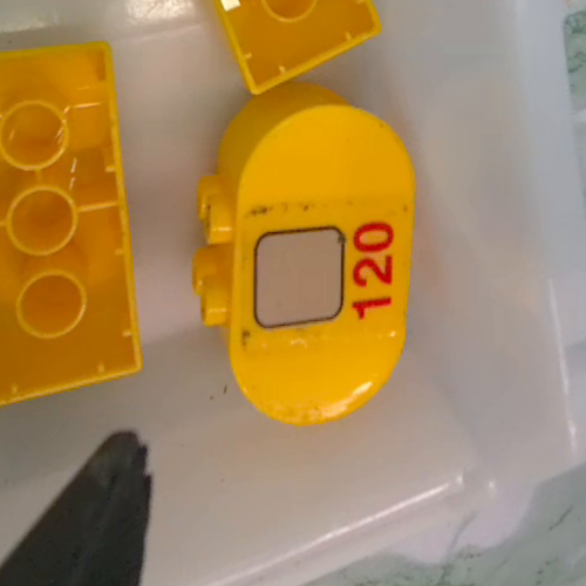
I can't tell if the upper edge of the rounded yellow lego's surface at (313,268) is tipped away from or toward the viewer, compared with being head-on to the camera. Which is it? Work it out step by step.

Normal (right, down, forward): x=0.23, y=0.35, z=-0.91
Result: Toward

